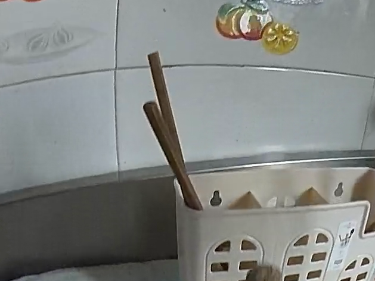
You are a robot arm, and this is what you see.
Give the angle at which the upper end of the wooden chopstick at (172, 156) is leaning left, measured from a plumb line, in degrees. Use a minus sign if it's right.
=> 20
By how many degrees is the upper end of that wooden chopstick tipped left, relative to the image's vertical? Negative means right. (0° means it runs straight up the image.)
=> 25
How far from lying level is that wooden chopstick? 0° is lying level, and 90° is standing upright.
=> 62°
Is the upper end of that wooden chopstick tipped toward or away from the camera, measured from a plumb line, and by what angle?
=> Toward by 21°
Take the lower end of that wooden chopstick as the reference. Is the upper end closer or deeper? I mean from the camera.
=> Closer
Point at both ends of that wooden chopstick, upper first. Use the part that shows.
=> (147, 102) and (198, 211)
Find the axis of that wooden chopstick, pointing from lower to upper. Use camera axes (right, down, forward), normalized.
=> x=-0.30, y=-0.73, z=-0.62
